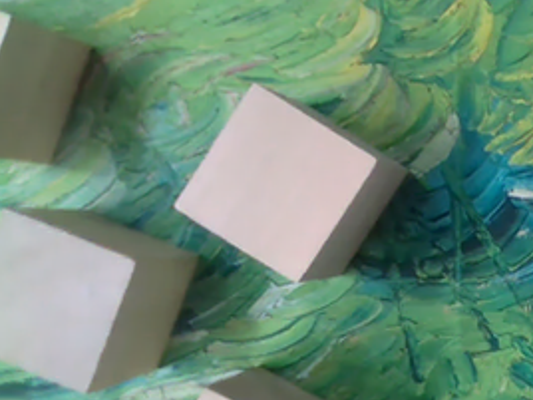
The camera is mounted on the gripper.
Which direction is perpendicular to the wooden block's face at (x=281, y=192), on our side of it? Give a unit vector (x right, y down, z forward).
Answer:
(-0.34, -0.02, -0.94)
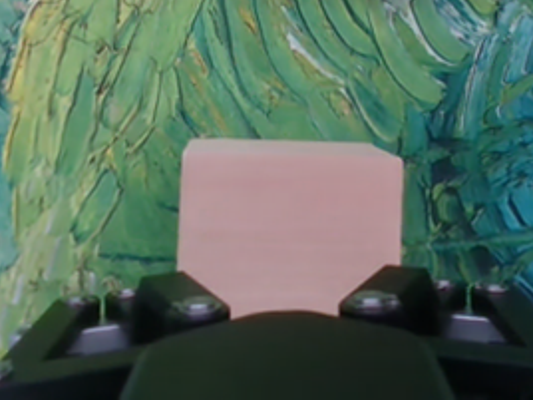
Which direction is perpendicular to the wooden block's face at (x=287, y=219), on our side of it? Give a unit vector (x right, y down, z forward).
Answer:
(0.08, 0.01, -1.00)
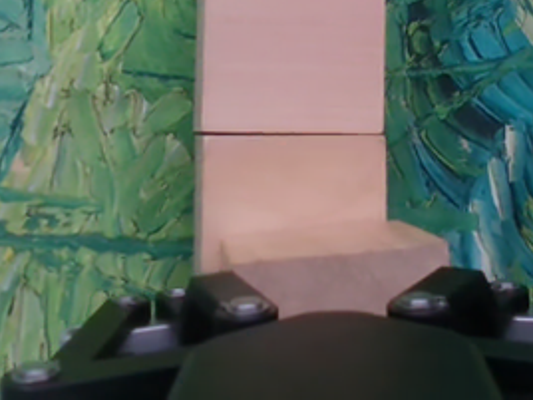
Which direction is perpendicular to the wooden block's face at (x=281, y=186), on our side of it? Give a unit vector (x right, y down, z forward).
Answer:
(0.11, 0.10, -0.99)
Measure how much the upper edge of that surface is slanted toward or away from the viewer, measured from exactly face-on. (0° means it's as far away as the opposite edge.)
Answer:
toward the viewer by 5°
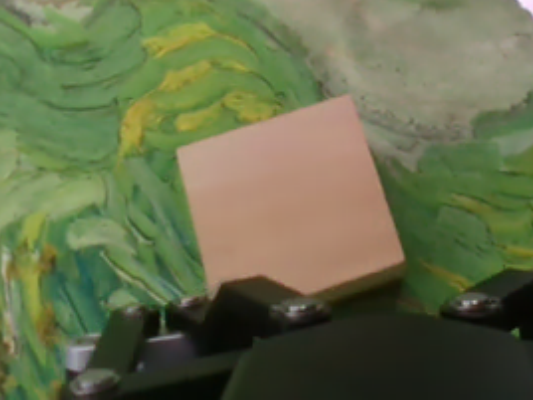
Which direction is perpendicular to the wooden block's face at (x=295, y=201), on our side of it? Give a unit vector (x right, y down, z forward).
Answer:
(-0.13, -0.18, -0.97)
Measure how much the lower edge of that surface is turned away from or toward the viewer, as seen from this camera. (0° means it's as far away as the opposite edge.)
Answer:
toward the viewer by 10°
